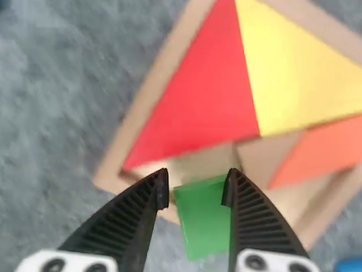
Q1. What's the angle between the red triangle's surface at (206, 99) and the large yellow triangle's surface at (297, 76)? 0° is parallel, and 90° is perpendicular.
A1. 3 degrees

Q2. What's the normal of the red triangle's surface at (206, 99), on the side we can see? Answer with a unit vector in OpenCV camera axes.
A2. (-0.01, 0.26, -0.97)

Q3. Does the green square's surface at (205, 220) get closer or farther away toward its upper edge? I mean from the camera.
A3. closer

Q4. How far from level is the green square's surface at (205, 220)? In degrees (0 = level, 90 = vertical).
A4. 4 degrees

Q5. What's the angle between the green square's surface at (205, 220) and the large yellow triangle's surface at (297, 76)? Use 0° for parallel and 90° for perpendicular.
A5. 2 degrees

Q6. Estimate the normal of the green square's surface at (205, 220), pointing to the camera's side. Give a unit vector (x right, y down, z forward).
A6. (0.06, 0.25, -0.97)

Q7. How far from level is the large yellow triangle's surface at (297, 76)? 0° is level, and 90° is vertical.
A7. 4 degrees

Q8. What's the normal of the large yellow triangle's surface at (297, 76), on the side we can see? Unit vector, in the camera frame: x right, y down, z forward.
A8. (0.03, 0.22, -0.97)

